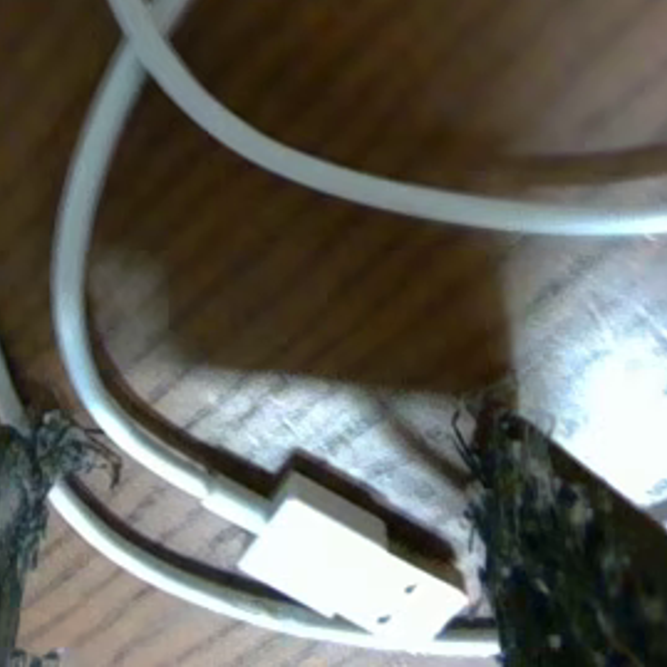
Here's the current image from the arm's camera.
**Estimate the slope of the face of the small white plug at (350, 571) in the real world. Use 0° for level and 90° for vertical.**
3 degrees

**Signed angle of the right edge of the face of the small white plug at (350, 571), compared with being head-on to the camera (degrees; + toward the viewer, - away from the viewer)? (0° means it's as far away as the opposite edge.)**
3

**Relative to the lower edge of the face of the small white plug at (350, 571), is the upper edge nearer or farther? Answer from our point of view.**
Nearer

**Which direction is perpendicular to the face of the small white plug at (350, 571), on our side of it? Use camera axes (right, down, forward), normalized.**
x=-0.04, y=0.52, z=-0.85

